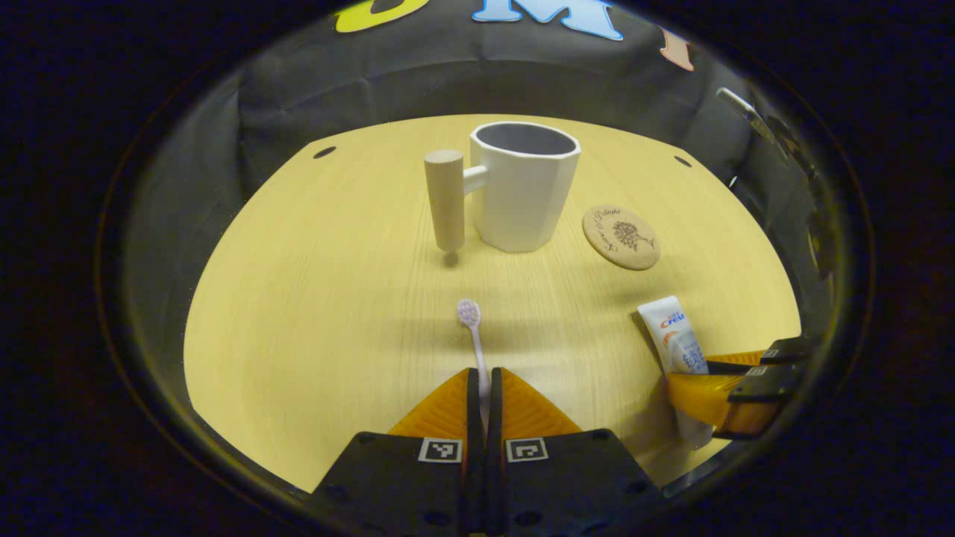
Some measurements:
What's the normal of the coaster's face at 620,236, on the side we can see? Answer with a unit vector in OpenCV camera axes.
x=-0.05, y=-0.50, z=-0.87
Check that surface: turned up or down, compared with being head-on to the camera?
Up
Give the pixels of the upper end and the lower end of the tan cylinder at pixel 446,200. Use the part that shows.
442,150 and 451,251
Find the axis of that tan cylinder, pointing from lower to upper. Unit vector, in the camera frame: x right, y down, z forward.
x=0.03, y=-0.60, z=-0.80
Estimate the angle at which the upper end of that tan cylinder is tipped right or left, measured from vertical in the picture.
5° left
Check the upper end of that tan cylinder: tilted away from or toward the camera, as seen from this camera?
Toward
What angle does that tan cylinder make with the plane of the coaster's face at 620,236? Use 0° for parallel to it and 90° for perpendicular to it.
82°
